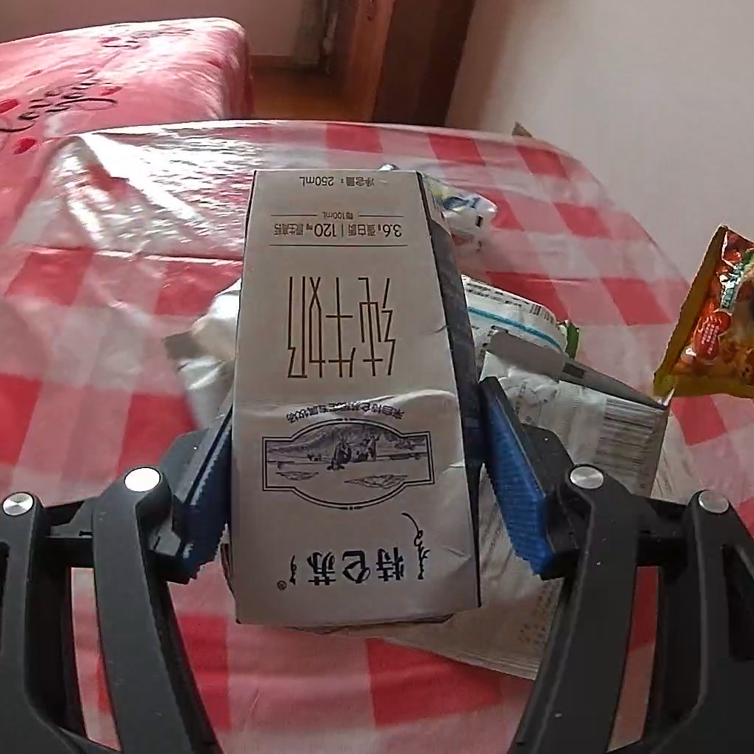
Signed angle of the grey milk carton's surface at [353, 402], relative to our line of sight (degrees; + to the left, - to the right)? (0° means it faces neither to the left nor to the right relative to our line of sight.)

-2

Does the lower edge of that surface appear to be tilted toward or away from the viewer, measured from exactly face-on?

toward

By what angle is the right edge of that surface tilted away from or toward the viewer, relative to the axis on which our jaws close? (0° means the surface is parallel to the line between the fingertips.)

2 degrees away

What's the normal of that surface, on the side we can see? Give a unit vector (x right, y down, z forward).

[0.08, -0.34, -0.94]

